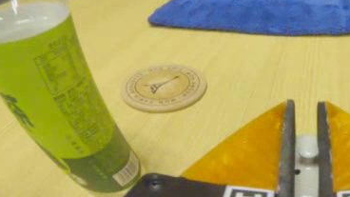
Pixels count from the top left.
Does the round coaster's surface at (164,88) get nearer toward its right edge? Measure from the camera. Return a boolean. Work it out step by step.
Normal (right, down, forward): (-0.18, -0.77, -0.61)
Result: true
